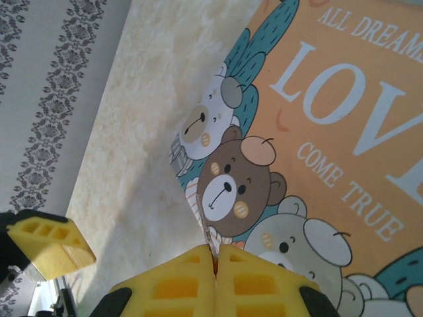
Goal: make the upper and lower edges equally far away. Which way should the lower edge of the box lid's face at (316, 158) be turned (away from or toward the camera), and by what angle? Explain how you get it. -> Normal (right, down, forward): [-0.73, -0.21, -0.65]
Result: Turn it 13° away from the camera.
